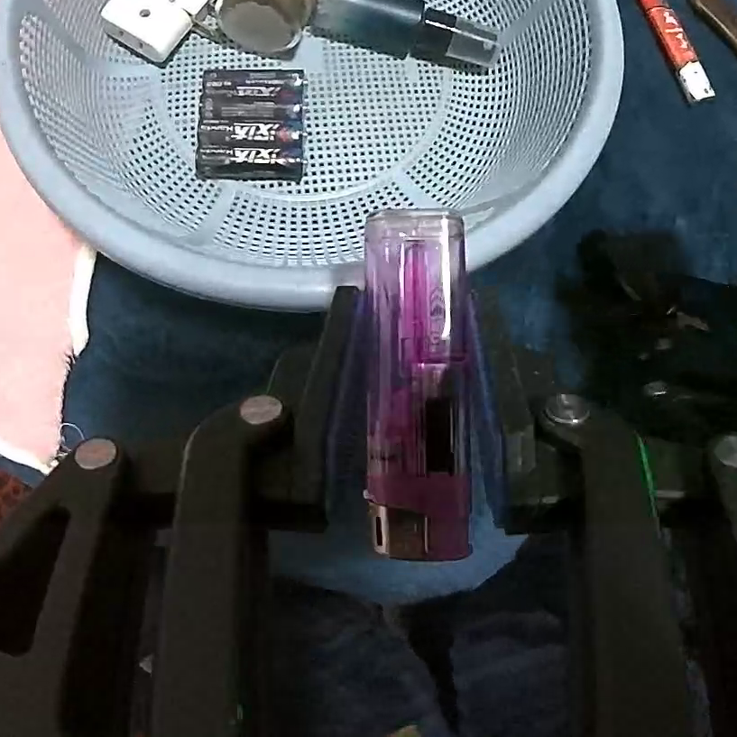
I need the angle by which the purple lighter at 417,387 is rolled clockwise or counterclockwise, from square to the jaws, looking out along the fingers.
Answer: 0 deg
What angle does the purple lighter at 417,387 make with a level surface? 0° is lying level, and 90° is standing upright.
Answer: 4 deg
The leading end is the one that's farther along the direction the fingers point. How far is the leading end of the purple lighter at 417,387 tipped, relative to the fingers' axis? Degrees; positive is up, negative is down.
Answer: 56
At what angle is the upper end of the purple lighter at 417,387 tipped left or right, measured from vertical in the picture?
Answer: 0 deg
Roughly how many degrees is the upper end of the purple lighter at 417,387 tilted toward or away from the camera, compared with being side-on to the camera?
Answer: 4 deg toward the camera
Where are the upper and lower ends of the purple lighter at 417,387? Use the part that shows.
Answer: 419,210 and 416,561
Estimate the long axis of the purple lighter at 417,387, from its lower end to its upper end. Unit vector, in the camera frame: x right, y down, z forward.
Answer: (0.02, -1.00, -0.04)
